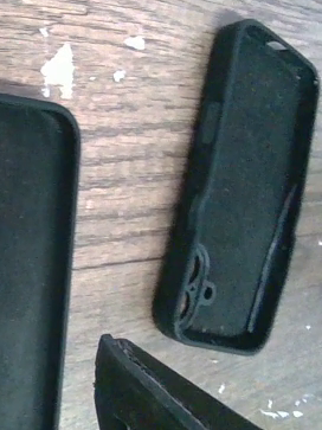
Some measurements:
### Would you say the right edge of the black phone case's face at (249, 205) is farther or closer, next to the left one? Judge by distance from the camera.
farther

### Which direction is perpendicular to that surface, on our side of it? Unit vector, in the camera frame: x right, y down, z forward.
x=0.77, y=0.10, z=-0.63

